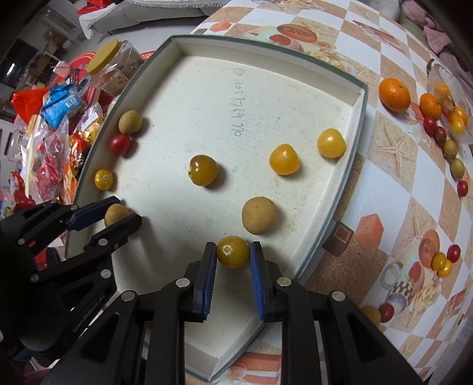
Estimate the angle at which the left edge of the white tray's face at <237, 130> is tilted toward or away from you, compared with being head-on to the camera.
9° away
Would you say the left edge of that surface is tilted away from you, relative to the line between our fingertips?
yep
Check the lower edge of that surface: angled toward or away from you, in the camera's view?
toward
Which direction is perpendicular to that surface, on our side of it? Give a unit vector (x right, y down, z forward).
(-0.15, -0.11, -0.98)
